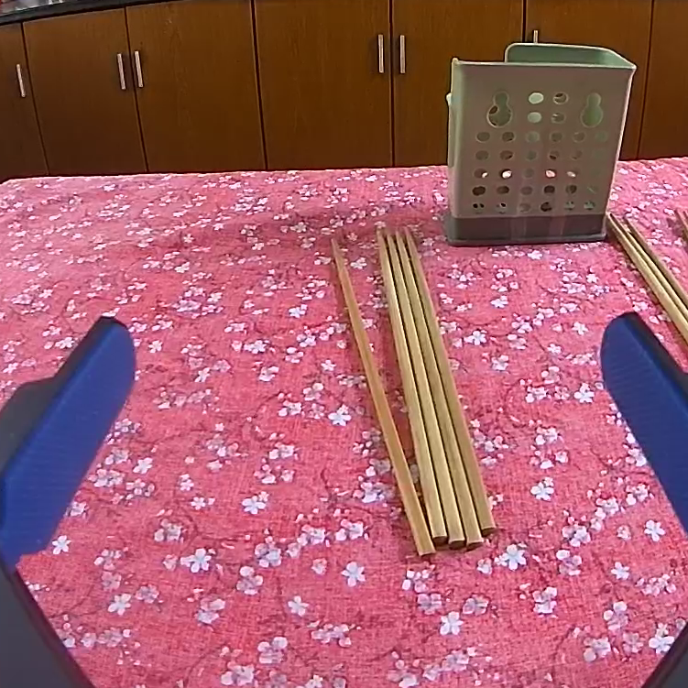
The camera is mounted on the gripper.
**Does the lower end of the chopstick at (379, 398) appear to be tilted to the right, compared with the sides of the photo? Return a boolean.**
true

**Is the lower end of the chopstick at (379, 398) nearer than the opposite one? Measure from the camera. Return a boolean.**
true

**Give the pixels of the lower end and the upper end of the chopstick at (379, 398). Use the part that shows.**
(428, 555) and (332, 238)

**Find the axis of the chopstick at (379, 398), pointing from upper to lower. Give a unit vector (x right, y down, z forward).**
(0.16, 0.65, -0.75)

